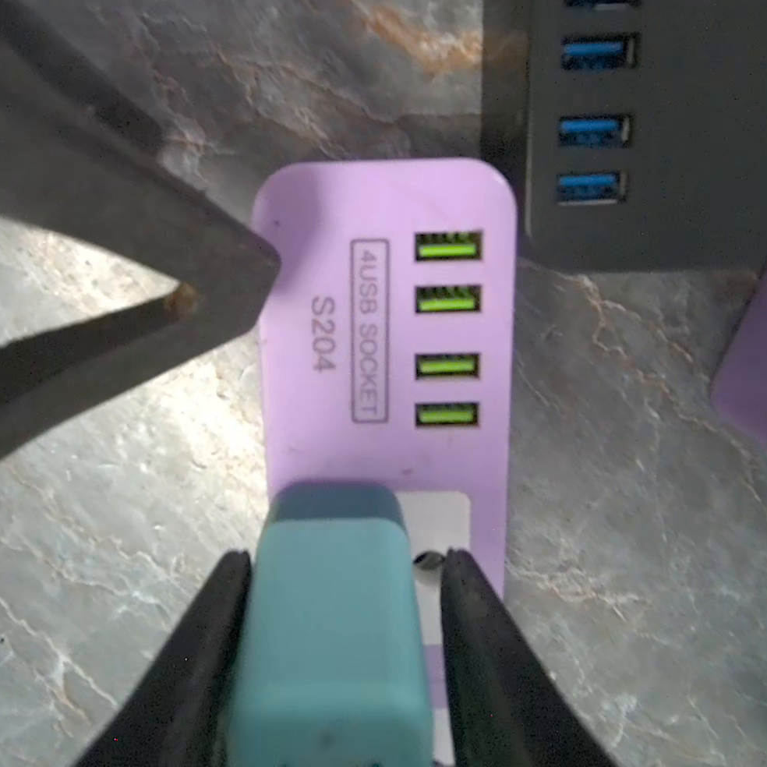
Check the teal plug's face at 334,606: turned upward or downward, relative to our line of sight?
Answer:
Up
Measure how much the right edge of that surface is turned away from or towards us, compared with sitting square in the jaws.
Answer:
0°
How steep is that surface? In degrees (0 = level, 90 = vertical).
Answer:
88°
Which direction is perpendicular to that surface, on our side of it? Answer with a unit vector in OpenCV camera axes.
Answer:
(0.02, -0.92, -0.40)
